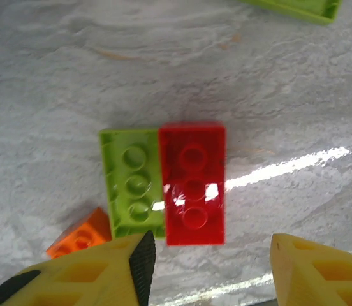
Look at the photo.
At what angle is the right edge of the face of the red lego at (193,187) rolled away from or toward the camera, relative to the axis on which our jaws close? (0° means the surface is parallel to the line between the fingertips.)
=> 0 degrees
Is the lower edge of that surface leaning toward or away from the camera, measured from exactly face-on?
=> Away
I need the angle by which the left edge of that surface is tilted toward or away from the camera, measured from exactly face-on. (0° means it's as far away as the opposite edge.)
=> Away by 4 degrees
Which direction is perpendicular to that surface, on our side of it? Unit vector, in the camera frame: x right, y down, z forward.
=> [-0.13, 0.25, -0.96]
